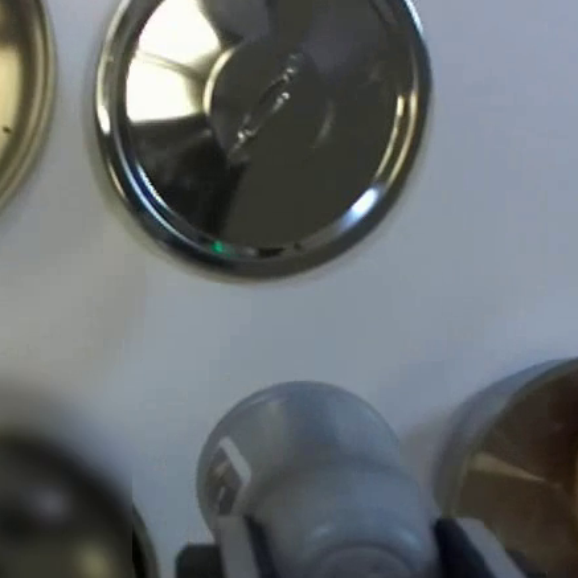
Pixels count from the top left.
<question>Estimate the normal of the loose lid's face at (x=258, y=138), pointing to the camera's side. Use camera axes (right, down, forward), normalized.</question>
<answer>[0.24, 0.08, -0.97]</answer>
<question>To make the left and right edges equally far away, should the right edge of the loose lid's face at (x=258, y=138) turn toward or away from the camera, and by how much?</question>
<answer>Turn it toward the camera by 12°.</answer>
